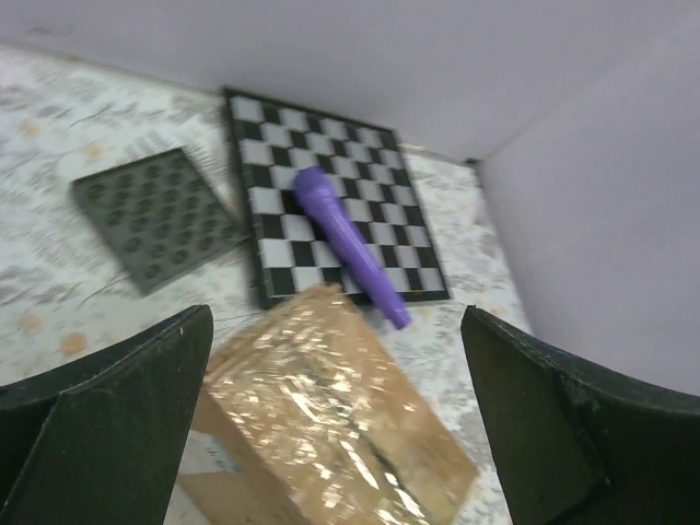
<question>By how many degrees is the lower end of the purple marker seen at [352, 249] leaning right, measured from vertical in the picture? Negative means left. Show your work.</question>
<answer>Ends: lower [404, 326]; upper [300, 171]
Result: 34</answer>
